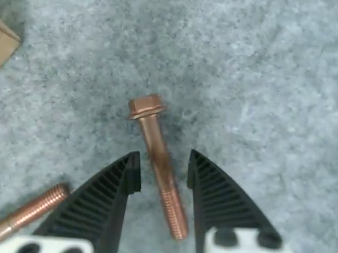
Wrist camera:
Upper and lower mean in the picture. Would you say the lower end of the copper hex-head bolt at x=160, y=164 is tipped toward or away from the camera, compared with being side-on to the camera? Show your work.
Ends: lower x=181, y=239; upper x=142, y=96
Axis, upper to lower (right, down, forward): [0.26, 0.96, 0.13]
Result: away

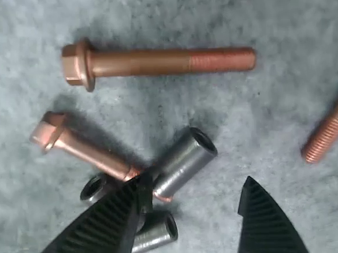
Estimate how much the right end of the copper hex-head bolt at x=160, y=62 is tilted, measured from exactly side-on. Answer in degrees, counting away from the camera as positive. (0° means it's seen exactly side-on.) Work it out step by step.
Ends: right x=255, y=58; left x=62, y=66
Axis, left to right (right, down, forward): [0.99, -0.08, 0.12]
Result: 7

